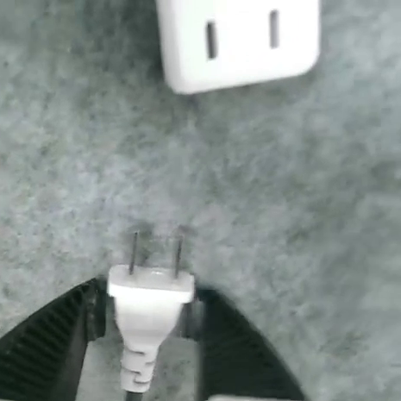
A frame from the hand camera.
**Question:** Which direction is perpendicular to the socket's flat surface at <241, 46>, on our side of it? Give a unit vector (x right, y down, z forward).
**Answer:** (0.08, 0.43, -0.90)

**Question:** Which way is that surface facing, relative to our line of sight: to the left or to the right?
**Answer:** right

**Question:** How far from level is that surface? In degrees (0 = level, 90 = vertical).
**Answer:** 1°

